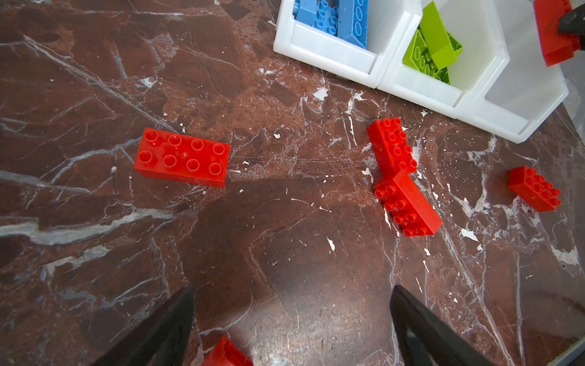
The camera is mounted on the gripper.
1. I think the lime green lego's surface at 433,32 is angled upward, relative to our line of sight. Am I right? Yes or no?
Yes
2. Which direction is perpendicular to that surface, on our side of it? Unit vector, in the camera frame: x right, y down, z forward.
[-0.75, -0.16, -0.64]
